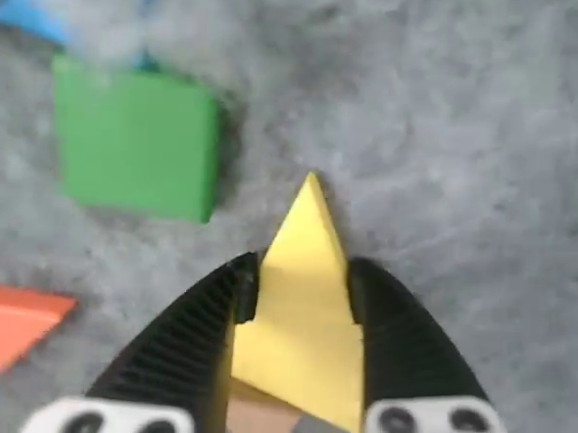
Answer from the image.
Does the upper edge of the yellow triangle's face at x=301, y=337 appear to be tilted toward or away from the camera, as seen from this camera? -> toward
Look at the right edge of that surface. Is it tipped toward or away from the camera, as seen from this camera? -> toward
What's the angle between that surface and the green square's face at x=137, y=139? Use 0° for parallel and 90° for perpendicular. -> 4 degrees
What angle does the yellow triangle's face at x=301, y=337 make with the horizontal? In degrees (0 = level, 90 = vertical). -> 3 degrees
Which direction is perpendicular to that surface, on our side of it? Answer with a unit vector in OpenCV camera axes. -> [-0.14, 0.51, -0.85]
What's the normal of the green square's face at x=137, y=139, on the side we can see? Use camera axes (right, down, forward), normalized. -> [-0.07, 0.48, -0.88]
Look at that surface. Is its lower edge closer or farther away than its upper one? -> farther away
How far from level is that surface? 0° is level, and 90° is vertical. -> 3 degrees
